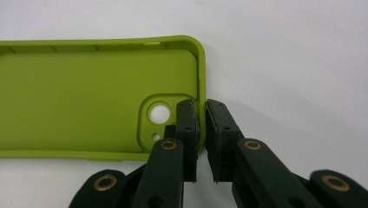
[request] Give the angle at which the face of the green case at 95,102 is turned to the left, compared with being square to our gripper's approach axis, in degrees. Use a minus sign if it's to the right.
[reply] 1
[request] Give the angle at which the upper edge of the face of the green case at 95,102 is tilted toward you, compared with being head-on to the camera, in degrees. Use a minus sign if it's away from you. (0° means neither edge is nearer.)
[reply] -16
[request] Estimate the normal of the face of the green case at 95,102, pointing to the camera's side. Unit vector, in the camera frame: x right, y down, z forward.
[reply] (-0.01, -0.25, -0.97)
